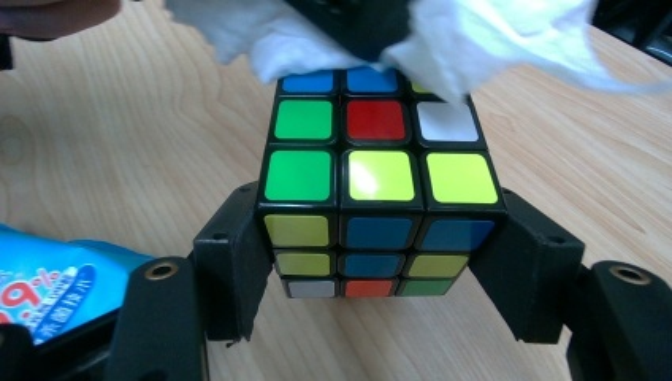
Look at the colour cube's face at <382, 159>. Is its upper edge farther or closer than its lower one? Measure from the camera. farther
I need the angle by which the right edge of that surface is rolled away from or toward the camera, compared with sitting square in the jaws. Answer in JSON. {"direction": "away", "degrees": 1}
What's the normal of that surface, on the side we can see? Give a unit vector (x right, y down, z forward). x=0.03, y=-0.56, z=-0.83
